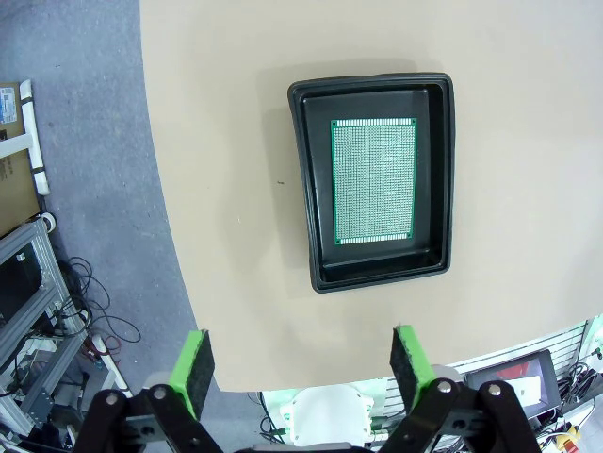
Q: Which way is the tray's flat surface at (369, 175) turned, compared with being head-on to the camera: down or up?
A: Down
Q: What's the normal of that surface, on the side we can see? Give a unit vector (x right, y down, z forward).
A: x=0.05, y=0.39, z=-0.92
